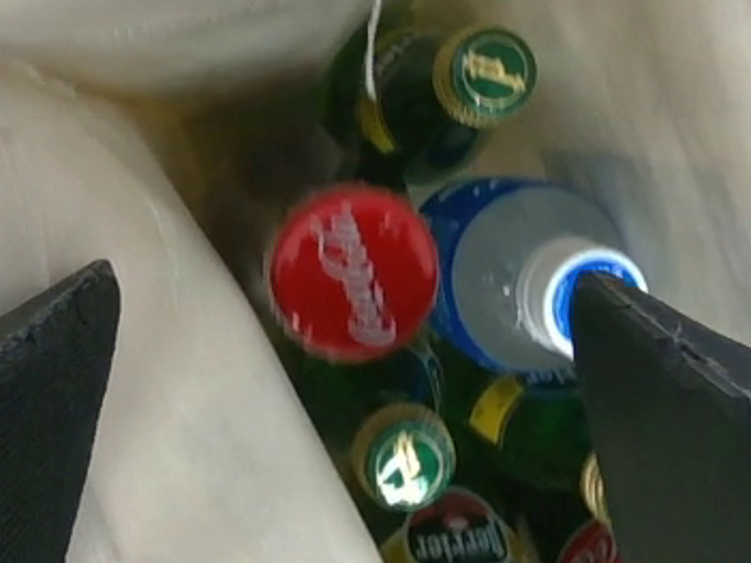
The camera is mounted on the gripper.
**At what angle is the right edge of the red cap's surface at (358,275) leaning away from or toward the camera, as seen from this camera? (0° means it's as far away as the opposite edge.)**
Away from the camera by 6 degrees

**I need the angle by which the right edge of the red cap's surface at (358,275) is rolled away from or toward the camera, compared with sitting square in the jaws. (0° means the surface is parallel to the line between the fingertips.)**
Away from the camera by 6 degrees

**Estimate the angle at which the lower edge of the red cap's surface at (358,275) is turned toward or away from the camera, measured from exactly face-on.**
Away from the camera by 5 degrees

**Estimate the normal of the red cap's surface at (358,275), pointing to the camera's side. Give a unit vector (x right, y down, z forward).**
(0.12, 0.09, -0.99)

